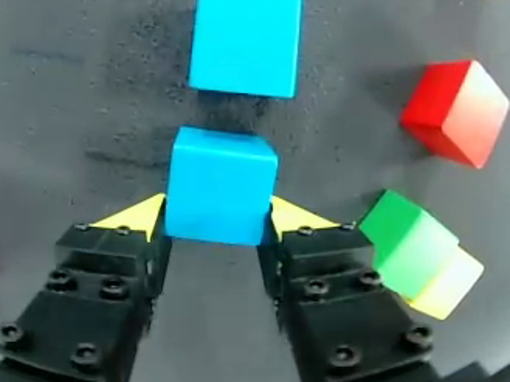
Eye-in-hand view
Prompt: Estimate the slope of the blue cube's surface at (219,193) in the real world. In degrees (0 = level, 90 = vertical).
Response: 6 degrees

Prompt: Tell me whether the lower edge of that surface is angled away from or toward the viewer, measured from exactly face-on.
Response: Away

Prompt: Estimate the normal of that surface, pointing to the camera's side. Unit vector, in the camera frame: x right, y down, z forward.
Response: (0.11, 0.41, -0.91)

